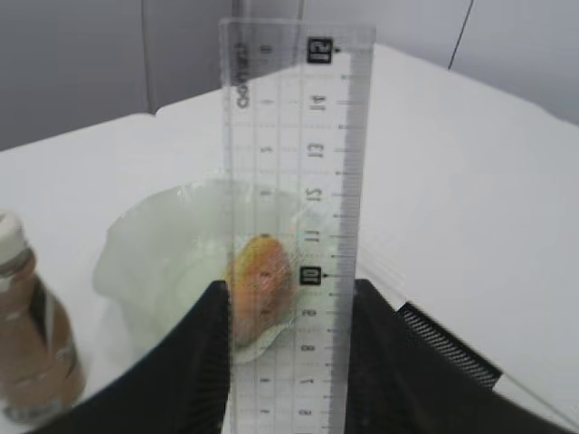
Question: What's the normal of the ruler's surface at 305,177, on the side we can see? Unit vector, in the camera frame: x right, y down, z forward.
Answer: [-0.02, 0.36, -0.93]

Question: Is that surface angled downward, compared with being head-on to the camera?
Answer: yes

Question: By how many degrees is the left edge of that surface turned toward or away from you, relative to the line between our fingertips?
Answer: 3 degrees away from me

